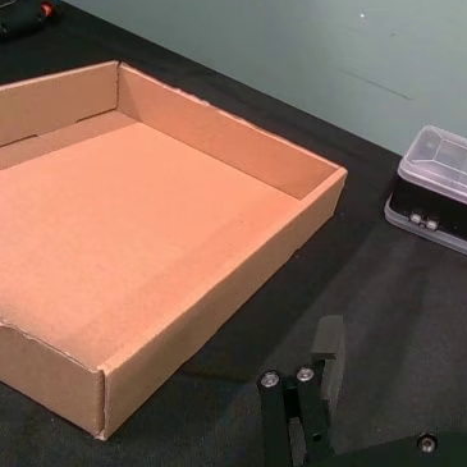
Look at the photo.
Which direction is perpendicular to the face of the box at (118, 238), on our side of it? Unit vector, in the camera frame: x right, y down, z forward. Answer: [0.13, -0.76, -0.64]
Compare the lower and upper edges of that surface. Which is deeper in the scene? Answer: upper
